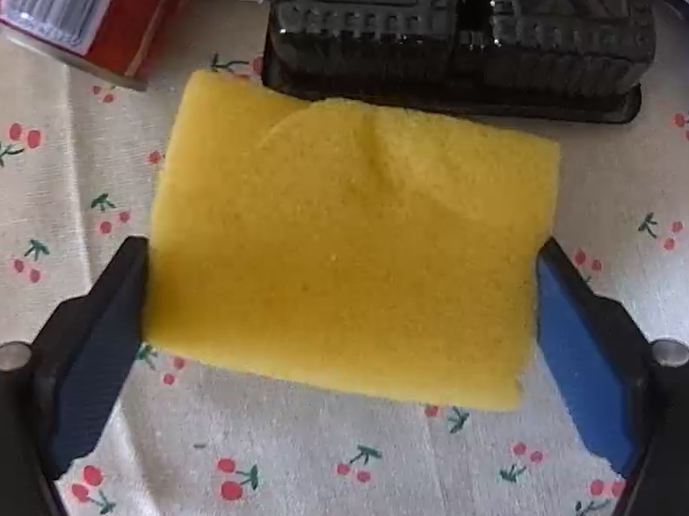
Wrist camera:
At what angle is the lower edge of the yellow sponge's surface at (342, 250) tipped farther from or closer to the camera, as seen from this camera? Farther from the camera by 2 degrees
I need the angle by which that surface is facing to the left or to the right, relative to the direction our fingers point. To the right by 1 degree
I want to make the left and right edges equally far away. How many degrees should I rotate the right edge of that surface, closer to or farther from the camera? Turn it closer to the camera by 2 degrees
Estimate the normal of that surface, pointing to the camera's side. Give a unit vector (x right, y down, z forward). [0.05, 0.05, -1.00]
